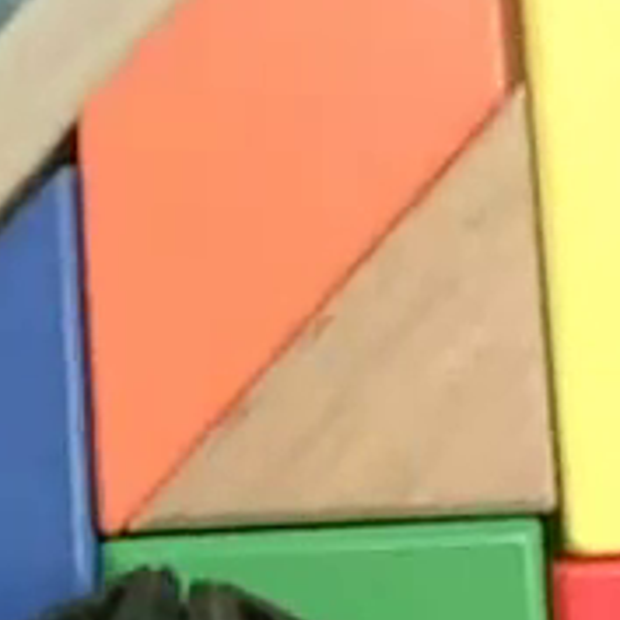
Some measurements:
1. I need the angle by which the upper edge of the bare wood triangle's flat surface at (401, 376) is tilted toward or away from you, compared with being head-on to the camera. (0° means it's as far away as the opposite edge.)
4° away from me
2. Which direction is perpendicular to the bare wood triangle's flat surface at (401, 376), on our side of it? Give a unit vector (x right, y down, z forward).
(-0.02, -0.12, -0.99)
